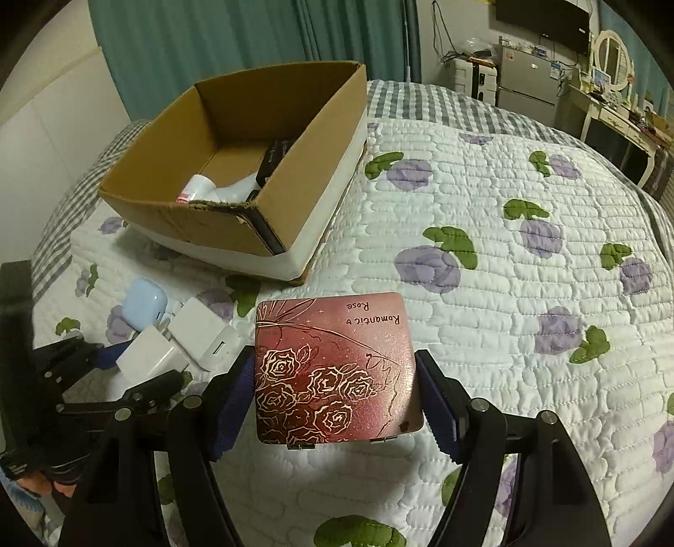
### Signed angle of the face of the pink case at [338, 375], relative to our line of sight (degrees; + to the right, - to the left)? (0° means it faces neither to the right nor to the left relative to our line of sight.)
1

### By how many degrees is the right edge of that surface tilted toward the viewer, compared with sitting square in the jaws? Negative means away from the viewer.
0

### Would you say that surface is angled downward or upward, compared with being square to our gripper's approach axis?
up

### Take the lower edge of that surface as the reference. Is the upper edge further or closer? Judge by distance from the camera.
further

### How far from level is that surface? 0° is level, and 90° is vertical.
10°

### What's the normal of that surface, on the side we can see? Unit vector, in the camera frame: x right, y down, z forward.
(0.00, -0.52, -0.86)

